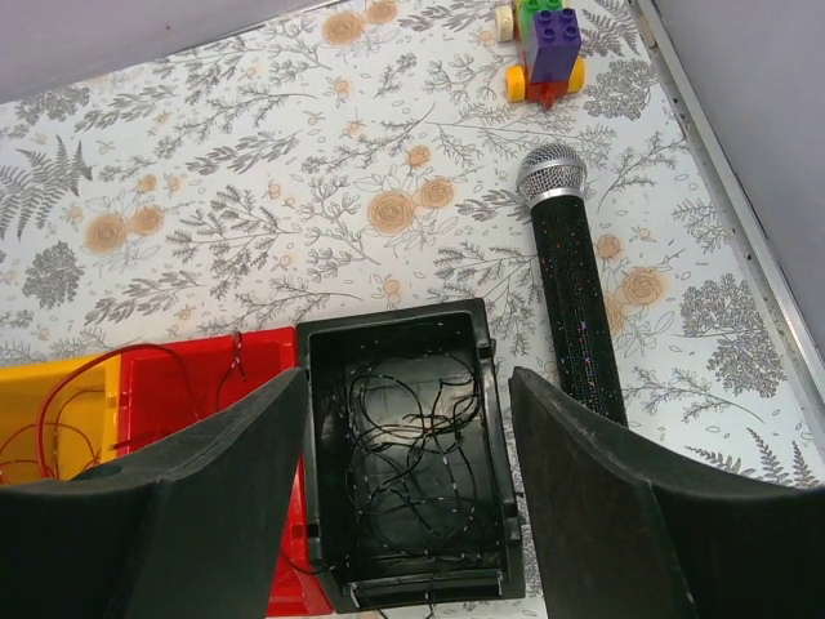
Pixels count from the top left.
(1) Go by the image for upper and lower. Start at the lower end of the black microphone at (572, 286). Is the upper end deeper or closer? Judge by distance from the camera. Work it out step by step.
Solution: Ends: upper (546, 145); lower (598, 428)
Axis, lower to upper (right, down, forward): (-0.11, -0.97, 0.23)
Result: deeper
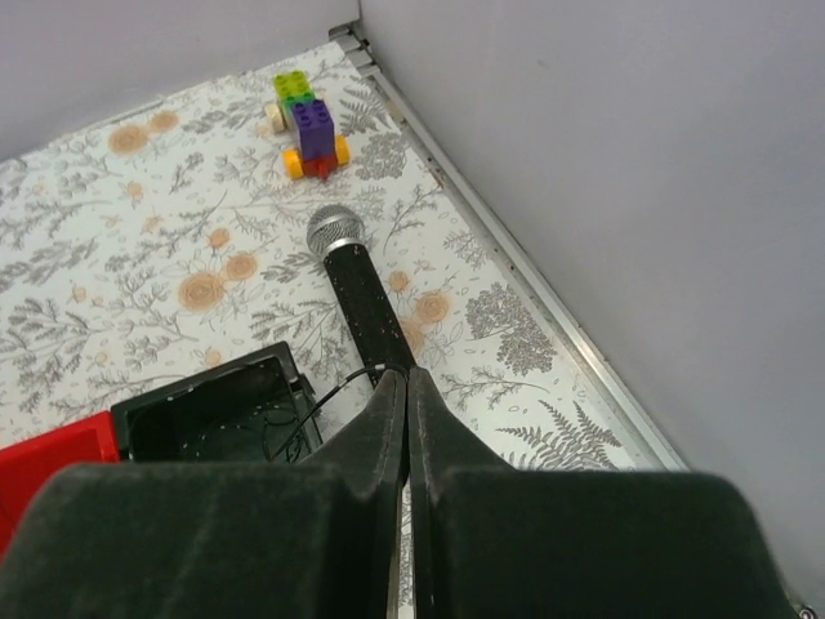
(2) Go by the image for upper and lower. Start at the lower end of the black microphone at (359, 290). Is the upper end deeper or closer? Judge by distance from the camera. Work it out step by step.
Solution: Ends: upper (326, 205); lower (392, 374)
Axis, lower to upper (right, down, forward): (-0.37, -0.88, 0.31)
Result: deeper
